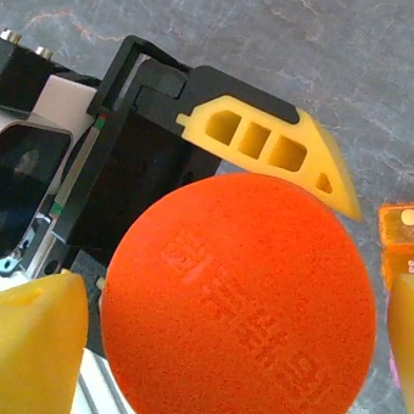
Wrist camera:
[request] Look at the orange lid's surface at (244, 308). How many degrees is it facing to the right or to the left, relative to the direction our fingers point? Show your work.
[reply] Normal (right, down, forward): (-0.10, -0.01, -0.99)
Fingers: (0.05, -0.60, 0.80)
Result: Left by 3°
